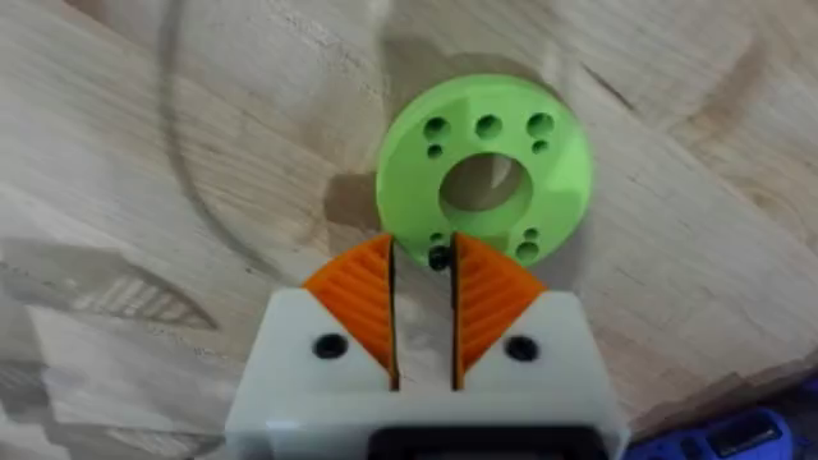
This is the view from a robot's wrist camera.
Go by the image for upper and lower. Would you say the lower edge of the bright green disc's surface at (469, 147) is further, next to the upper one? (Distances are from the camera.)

Yes

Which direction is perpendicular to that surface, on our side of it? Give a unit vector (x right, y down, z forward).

[0.01, 0.52, -0.85]

